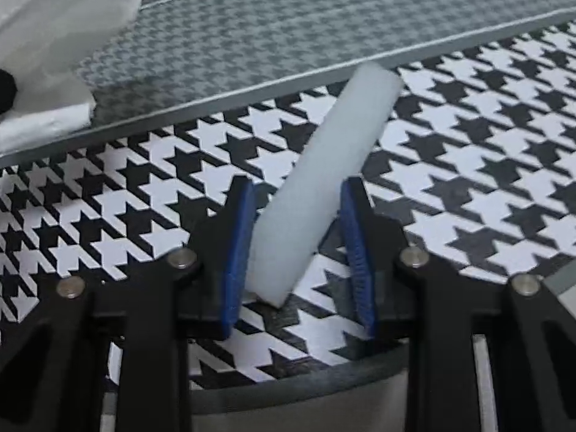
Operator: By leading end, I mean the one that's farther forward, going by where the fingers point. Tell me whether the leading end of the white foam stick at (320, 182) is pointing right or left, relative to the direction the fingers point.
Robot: Right
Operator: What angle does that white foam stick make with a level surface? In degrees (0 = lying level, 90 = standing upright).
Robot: 2°
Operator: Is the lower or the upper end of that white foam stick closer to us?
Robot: The lower end
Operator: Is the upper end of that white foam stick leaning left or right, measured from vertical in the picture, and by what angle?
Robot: 31° right
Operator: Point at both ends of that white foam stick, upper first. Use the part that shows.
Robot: (384, 68) and (251, 292)
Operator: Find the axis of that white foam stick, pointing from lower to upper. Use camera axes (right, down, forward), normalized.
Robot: (0.51, -0.83, 0.24)
